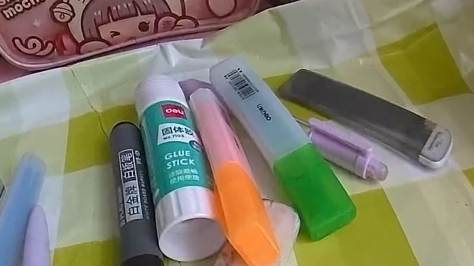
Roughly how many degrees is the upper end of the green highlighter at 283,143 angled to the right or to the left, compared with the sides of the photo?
to the left by 34 degrees

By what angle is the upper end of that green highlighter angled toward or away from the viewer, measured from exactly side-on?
away from the viewer by 36 degrees

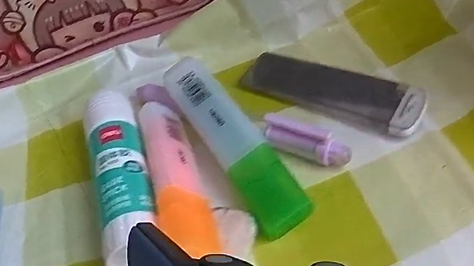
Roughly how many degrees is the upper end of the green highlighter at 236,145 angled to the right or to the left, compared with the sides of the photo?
to the left by 38 degrees

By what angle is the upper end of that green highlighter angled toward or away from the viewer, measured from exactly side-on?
away from the viewer by 36 degrees

